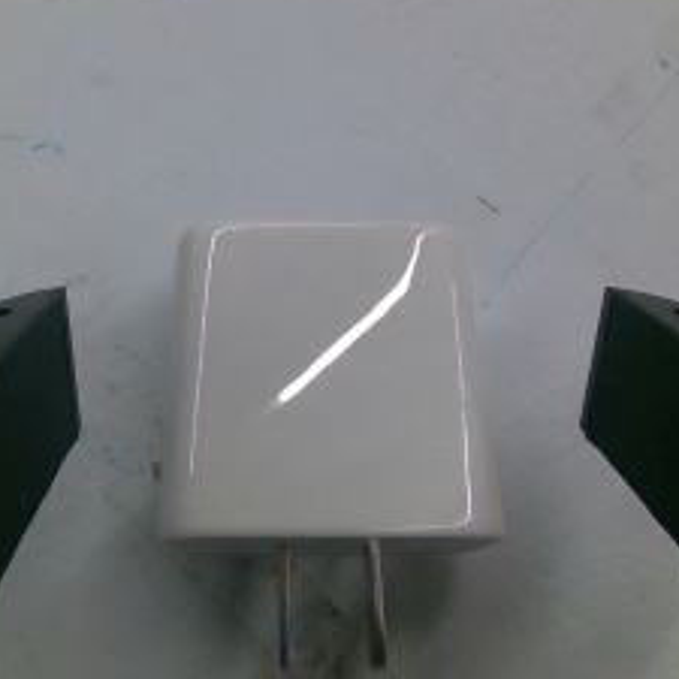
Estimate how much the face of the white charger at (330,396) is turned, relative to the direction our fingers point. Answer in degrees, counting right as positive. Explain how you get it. Normal (right, down, forward): [0.08, -0.40, -0.91]
Fingers: [-0.10, -0.33, 0.94]
Result: -1
